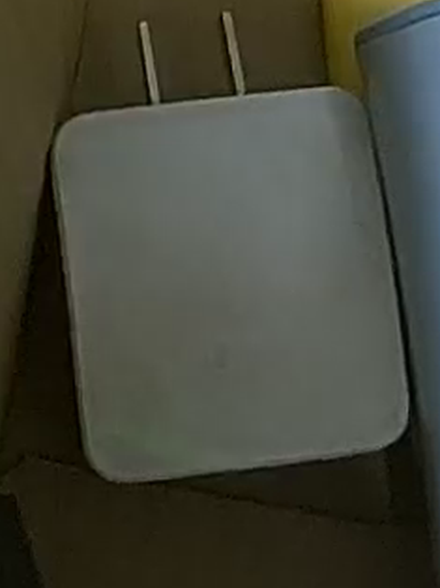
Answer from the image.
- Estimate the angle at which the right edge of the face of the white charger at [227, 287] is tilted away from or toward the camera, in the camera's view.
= 5 degrees away
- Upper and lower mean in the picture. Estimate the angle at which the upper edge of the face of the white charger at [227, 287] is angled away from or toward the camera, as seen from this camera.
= 7 degrees away
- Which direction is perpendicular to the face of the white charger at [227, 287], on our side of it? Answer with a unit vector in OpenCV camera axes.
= (0.09, -0.12, -0.99)
